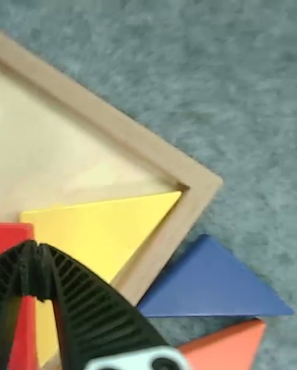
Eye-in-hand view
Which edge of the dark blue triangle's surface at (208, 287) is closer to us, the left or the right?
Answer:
Left
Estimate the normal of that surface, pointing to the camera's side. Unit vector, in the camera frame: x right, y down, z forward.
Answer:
(0.19, -0.03, -0.98)
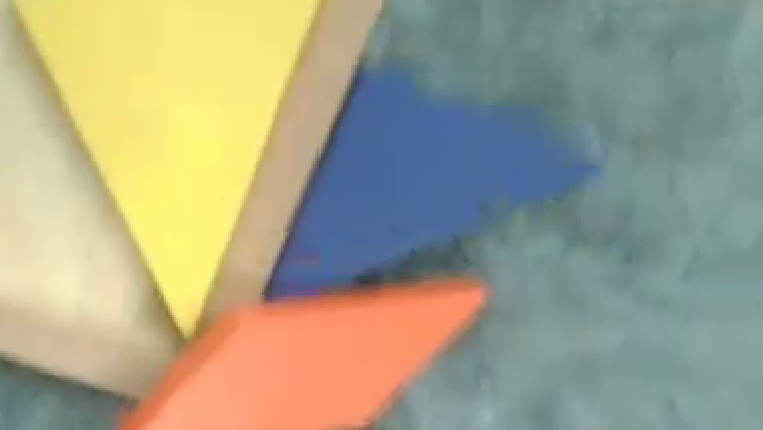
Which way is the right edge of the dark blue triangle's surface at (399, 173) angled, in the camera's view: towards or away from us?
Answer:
Away
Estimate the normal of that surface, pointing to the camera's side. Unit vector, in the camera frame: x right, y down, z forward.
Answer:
(0.24, 0.03, -0.97)
